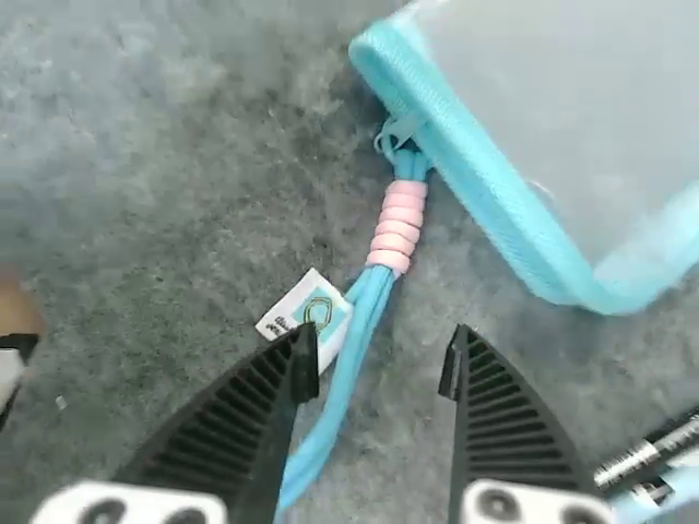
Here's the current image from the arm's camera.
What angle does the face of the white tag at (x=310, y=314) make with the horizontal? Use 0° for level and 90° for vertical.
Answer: 2°
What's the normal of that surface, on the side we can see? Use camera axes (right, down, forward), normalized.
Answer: (0.02, 0.00, -1.00)
